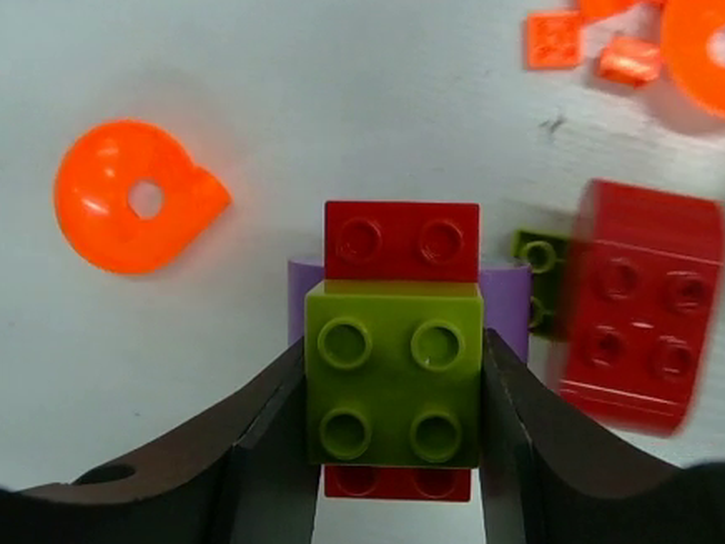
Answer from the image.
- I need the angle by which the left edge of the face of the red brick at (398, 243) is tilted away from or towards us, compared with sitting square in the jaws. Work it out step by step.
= Normal (right, down, forward): (-0.10, -0.01, -1.00)
Line between the fingertips: (0.99, -0.01, -0.10)
Result: 0 deg
